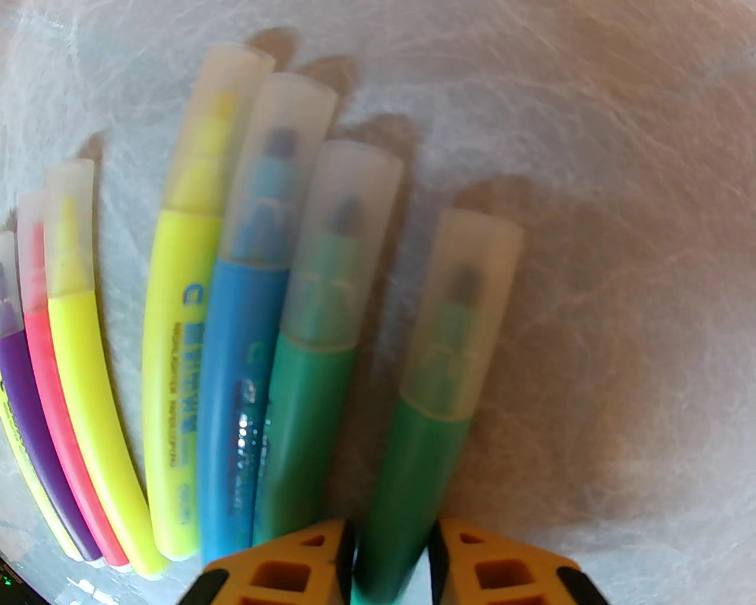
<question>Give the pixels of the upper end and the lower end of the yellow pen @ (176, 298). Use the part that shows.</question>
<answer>(242, 45) and (178, 560)</answer>
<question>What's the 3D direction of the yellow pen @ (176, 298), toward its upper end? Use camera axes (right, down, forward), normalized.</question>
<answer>(0.22, -0.97, -0.12)</answer>
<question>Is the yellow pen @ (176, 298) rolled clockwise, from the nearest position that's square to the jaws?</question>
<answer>yes</answer>
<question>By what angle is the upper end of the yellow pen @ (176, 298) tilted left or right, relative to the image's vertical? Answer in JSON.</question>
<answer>{"direction": "right", "degrees": 7}</answer>
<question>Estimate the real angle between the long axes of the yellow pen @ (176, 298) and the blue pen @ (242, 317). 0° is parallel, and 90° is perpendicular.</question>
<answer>3°</answer>
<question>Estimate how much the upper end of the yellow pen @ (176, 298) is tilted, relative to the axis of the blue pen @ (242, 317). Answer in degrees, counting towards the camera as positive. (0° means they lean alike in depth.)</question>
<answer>2</answer>
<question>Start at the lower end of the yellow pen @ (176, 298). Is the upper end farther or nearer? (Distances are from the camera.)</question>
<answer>nearer</answer>
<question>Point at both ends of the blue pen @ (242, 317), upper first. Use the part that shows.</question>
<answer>(303, 76) and (223, 565)</answer>
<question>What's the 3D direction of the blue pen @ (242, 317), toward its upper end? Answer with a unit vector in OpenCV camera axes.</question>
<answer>(0.22, -0.97, -0.08)</answer>
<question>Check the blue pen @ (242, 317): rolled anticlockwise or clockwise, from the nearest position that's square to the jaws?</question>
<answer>clockwise</answer>
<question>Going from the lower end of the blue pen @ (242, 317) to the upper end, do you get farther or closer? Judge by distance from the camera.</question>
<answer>closer</answer>
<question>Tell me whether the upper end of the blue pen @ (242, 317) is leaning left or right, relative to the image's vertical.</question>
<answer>right</answer>
